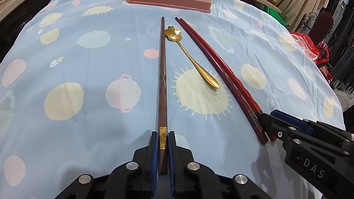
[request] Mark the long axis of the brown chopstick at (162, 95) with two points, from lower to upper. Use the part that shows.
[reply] (163, 174) and (162, 16)
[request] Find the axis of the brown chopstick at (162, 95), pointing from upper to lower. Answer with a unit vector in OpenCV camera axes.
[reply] [0.06, 0.82, -0.57]
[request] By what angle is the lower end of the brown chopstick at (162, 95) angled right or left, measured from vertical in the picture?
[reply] 0°
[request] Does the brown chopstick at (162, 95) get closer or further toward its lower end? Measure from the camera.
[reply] Closer
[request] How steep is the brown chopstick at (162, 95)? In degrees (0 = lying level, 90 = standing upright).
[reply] 1°
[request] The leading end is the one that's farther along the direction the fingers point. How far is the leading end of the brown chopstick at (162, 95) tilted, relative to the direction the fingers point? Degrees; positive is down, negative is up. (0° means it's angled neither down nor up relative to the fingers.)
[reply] -39
